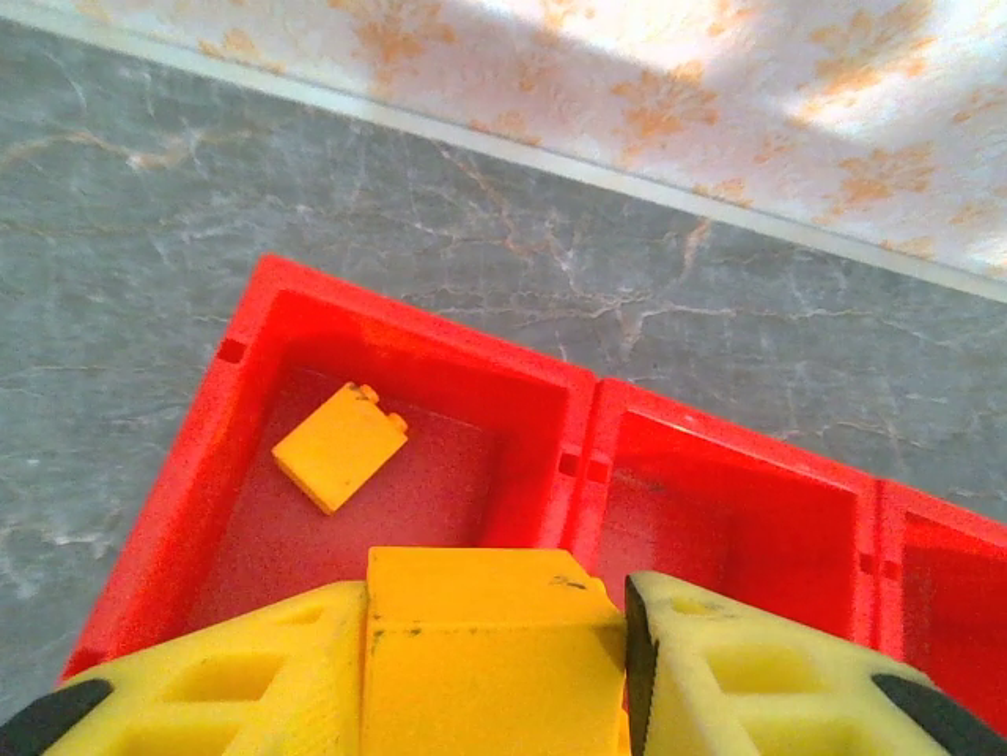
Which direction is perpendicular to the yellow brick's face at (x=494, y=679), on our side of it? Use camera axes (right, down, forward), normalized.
x=0.24, y=0.08, z=-0.97
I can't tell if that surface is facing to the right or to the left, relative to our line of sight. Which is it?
To the right.
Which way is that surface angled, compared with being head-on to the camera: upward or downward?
Downward.
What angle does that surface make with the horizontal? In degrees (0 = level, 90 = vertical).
22 deg.
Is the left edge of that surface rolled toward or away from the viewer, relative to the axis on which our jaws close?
Toward the viewer.
